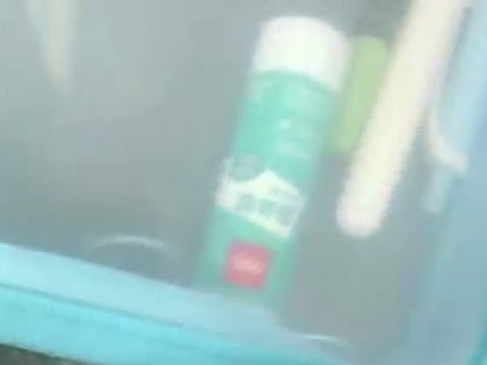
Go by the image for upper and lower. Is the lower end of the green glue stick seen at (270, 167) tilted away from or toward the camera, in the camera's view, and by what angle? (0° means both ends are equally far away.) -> Away by 2 deg.
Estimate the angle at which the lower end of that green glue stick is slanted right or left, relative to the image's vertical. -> Left by 17 deg.
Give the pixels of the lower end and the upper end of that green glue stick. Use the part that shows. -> (231, 296) and (315, 18)
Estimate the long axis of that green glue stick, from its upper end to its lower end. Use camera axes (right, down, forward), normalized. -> (-0.28, 0.96, 0.08)
